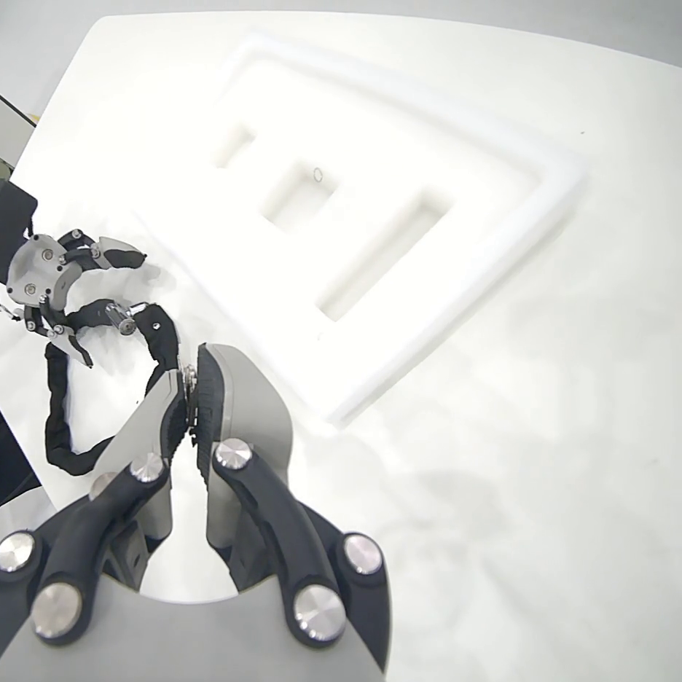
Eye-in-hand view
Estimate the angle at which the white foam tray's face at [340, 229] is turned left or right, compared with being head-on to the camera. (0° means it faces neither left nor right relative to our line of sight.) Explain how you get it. Normal (right, down, forward): x=-0.17, y=-0.26, z=-0.95
Result: 14 degrees left.
